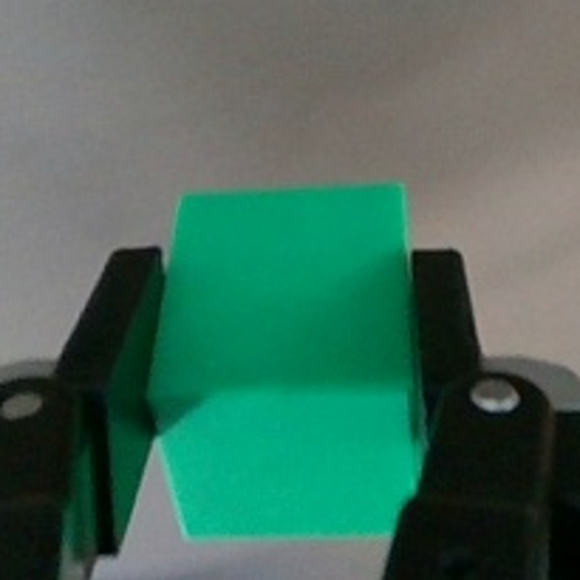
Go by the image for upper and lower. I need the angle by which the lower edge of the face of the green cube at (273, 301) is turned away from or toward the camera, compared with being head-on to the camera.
40° toward.

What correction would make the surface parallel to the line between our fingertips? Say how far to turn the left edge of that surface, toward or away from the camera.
Turn it 1° toward the camera.

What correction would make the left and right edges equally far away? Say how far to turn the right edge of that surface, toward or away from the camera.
Turn it 5° away from the camera.

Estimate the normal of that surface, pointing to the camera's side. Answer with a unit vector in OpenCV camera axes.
x=-0.06, y=-0.65, z=-0.76

